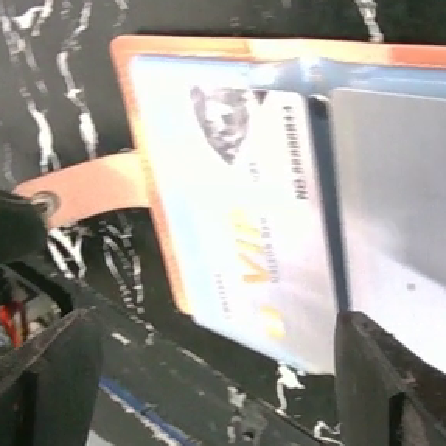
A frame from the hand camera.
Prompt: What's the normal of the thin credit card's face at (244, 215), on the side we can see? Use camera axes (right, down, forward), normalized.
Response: (-0.70, 0.43, -0.57)

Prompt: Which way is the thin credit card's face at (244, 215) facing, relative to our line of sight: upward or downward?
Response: down

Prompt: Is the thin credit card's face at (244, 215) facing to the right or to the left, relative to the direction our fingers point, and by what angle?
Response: left by 44 degrees

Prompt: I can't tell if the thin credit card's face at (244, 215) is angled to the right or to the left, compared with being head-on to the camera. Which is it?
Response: left

